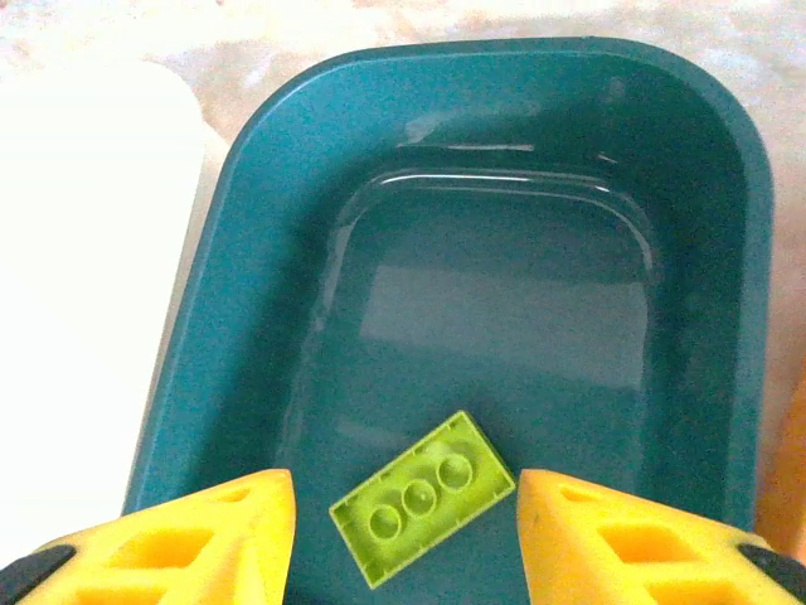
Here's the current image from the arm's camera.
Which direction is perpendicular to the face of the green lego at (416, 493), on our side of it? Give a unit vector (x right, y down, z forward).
(-0.32, -0.21, -0.92)
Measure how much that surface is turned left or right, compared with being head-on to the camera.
left by 17 deg
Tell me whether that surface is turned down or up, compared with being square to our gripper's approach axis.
up
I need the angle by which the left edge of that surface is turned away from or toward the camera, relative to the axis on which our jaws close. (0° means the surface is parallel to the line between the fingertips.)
away from the camera by 19 deg
